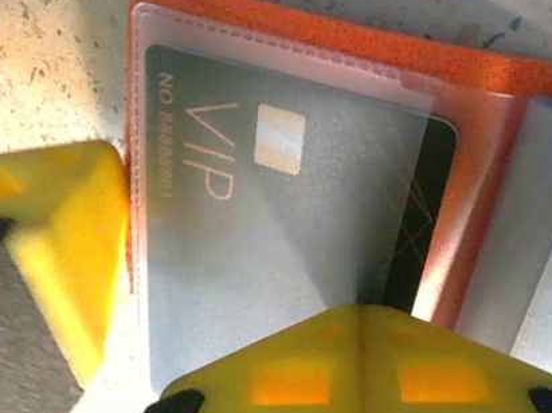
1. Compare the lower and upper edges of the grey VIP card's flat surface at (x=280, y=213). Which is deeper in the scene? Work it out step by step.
Normal (right, down, forward): x=-0.46, y=0.45, z=-0.77
Result: lower
